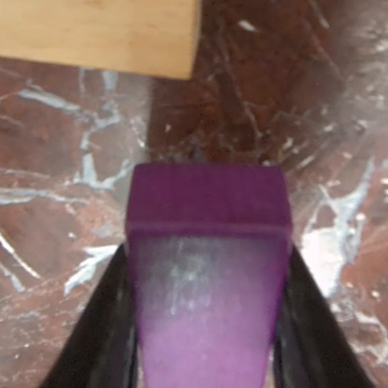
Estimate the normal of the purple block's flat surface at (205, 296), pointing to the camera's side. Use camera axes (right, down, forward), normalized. (-0.05, 0.78, -0.63)
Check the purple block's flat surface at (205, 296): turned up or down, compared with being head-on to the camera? Down
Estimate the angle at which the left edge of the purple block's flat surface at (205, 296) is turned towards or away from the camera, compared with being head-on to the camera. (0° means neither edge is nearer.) 4° away
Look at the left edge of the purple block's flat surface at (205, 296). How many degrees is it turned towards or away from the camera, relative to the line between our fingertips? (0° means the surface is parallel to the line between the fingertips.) 1° away
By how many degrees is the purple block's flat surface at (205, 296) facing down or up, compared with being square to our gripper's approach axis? 3° down
